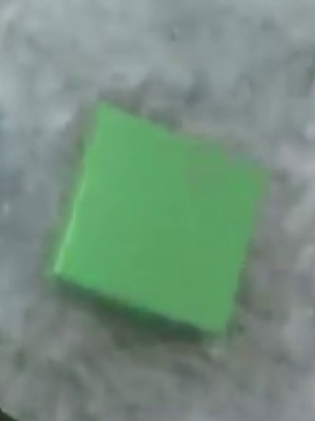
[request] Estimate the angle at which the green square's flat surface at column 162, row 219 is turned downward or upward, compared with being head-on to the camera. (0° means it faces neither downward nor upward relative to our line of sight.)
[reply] Up by 12 deg.
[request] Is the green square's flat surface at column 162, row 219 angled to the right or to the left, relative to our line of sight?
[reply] Right.
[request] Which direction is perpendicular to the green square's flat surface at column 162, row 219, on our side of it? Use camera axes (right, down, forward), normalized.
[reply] (0.41, -0.21, -0.89)
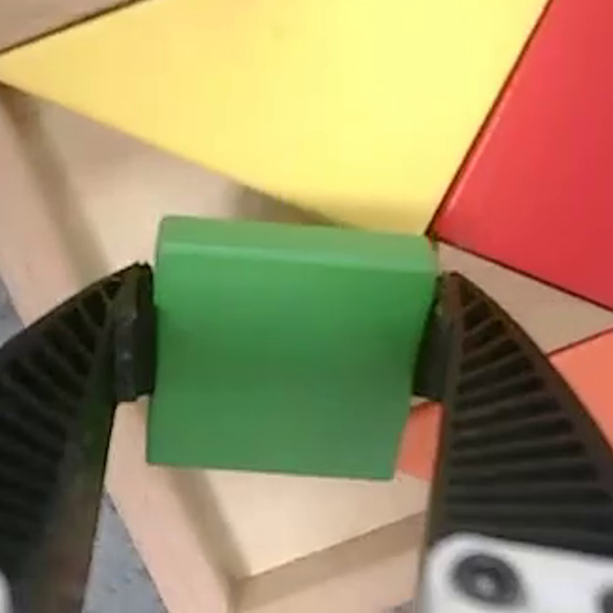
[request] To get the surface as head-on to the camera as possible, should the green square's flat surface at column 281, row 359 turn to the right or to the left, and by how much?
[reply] 0 deg.
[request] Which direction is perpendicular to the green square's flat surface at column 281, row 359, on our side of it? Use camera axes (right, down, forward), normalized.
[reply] (0.02, 0.52, -0.85)
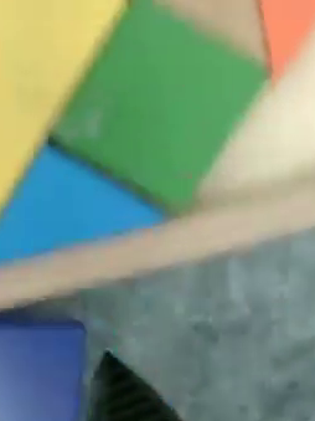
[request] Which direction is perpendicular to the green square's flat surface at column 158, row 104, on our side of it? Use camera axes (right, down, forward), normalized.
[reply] (0.31, 0.08, -0.95)
